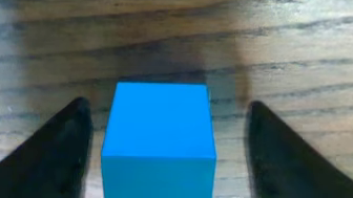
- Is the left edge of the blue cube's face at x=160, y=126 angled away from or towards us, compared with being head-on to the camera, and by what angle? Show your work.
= Normal (right, down, forward): x=0.06, y=-0.74, z=-0.68
Result: Towards us by 2 degrees.
